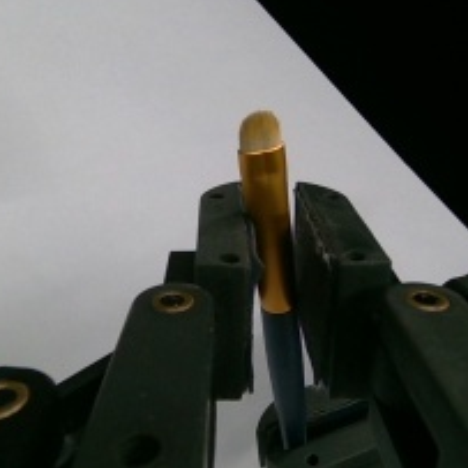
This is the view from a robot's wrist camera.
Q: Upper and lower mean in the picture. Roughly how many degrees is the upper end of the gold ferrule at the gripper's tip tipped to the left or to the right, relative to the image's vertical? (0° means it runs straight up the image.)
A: 9 degrees left
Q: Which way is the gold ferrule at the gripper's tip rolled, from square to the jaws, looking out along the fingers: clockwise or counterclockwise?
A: CCW
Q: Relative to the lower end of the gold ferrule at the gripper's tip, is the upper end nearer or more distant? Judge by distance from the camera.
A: Nearer
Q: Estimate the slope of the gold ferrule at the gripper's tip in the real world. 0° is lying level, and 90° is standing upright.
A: 38 degrees
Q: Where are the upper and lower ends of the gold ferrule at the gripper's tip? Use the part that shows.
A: <259, 149> and <283, 312>
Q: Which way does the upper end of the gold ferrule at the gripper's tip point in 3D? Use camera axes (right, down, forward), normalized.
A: x=-0.16, y=-0.95, z=-0.27
